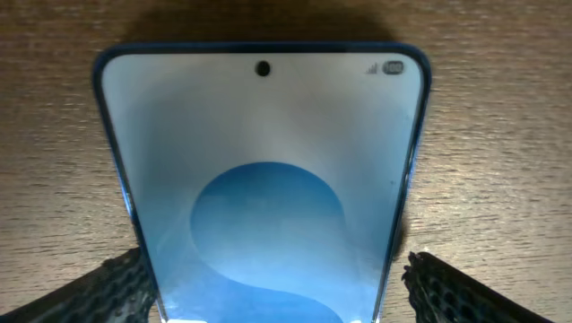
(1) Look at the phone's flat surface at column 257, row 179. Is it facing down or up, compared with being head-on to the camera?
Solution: Down.
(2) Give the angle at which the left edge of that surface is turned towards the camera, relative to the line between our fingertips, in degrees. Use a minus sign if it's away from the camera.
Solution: 2
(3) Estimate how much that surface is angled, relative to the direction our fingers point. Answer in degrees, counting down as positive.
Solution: 0
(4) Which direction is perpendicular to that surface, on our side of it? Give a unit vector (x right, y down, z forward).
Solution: (0.03, 0.43, -0.90)
